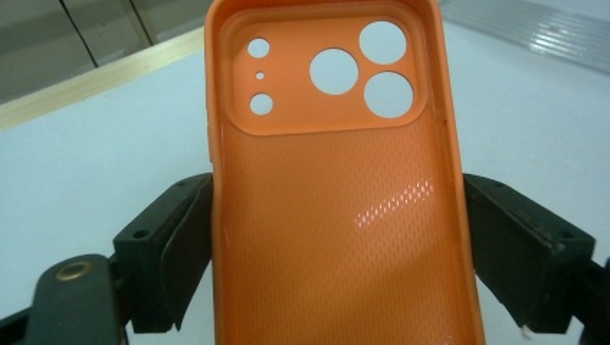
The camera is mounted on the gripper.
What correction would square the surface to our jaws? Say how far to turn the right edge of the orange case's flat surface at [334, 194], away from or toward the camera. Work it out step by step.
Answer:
Normal (right, down, forward): (-0.01, -0.13, -0.99)
Line between the fingertips: (1.00, 0.01, 0.00)
Result: Turn it 1° away from the camera.
